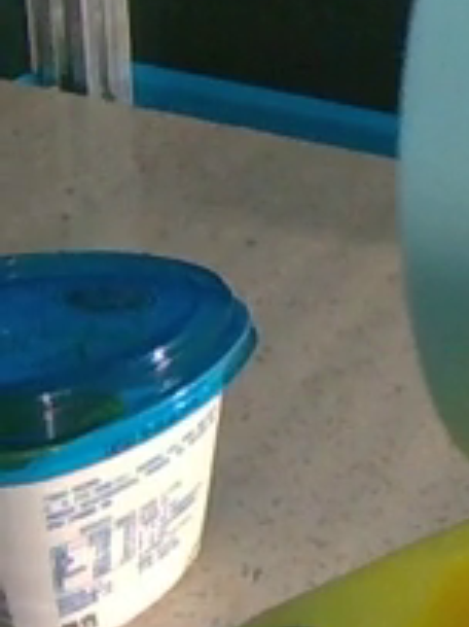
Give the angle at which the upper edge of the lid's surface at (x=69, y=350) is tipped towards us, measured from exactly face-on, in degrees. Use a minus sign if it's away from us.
-44
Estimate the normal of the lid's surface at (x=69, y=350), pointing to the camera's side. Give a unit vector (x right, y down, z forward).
[0.02, -0.71, -0.70]
